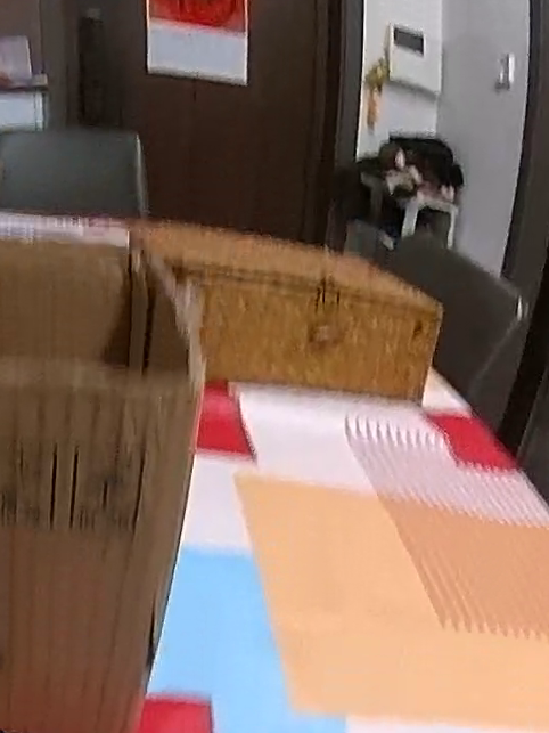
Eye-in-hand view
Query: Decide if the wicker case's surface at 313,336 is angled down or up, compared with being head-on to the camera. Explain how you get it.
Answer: Normal (right, down, forward): [0.39, 0.35, -0.85]
Result: down
